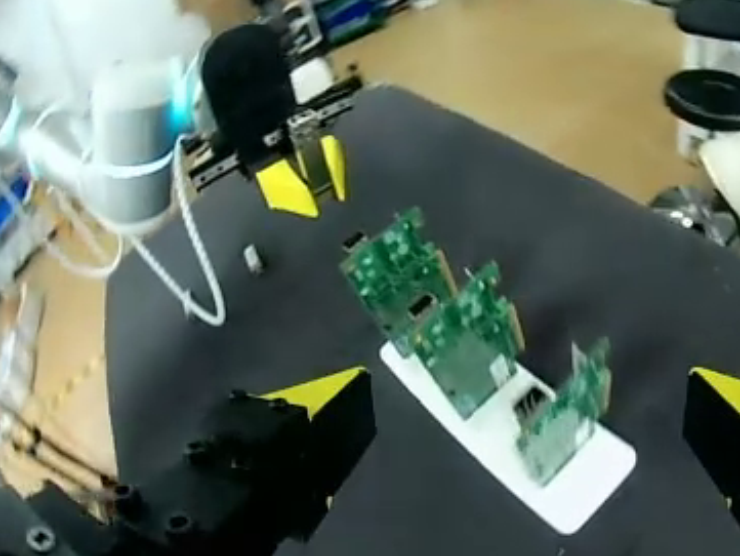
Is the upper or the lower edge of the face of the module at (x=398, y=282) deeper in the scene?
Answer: Lower
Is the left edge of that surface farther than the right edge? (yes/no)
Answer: No
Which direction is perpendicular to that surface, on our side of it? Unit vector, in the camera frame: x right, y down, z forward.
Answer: (0.49, 0.48, -0.73)
